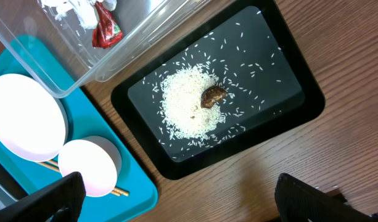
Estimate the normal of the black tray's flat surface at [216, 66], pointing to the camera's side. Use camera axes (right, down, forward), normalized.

[-0.16, 0.30, -0.94]

